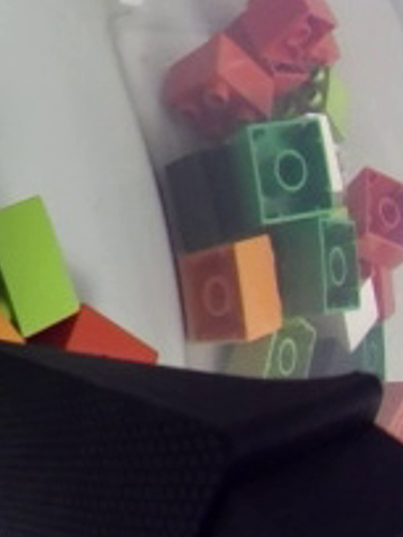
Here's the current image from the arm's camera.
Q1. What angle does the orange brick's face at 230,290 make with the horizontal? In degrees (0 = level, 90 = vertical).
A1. 84°

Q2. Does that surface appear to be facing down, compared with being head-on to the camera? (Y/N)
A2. Y

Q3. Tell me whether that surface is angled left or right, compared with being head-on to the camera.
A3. left

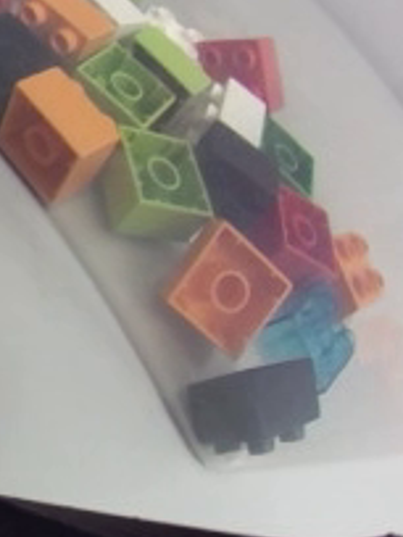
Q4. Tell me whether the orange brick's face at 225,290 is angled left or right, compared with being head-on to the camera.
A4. left

